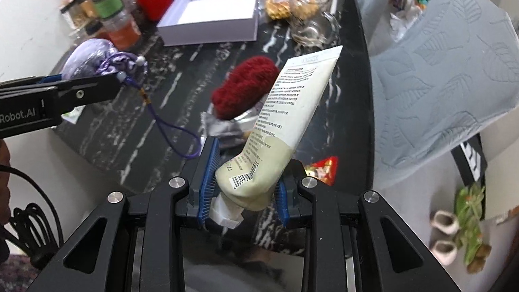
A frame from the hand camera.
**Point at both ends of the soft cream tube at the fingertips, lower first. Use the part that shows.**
(221, 226) and (323, 36)

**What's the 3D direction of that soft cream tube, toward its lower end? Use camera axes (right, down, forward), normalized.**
x=-0.49, y=0.87, z=-0.04

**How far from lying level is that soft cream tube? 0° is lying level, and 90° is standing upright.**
15°

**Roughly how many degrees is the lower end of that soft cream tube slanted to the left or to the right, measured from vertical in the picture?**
28° to the left

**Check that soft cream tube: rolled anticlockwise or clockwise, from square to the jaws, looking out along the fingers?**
Clockwise

